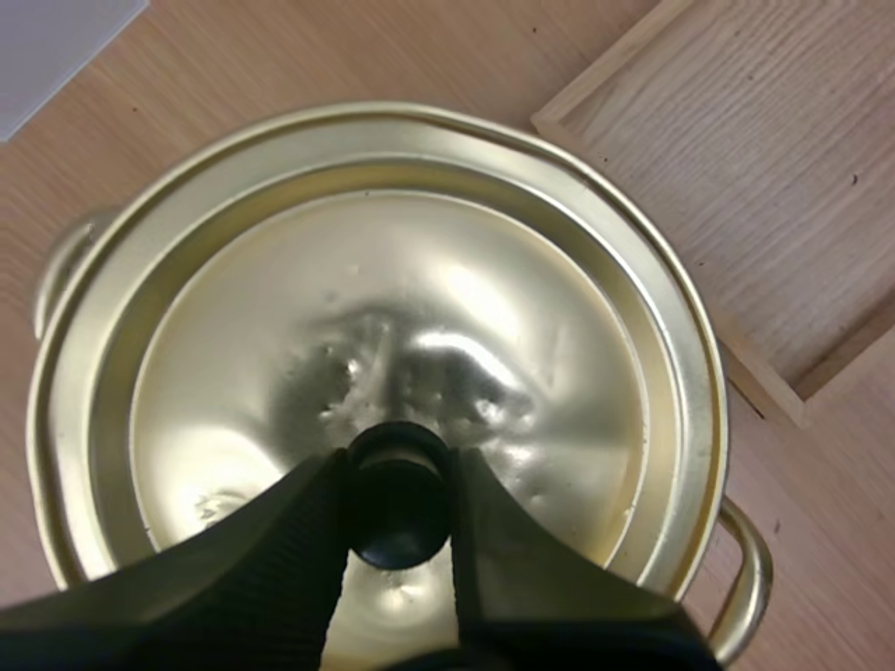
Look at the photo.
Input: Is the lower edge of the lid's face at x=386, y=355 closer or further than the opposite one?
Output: further
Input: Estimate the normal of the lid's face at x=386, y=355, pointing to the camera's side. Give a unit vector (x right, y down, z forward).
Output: (0.01, 0.11, -0.99)
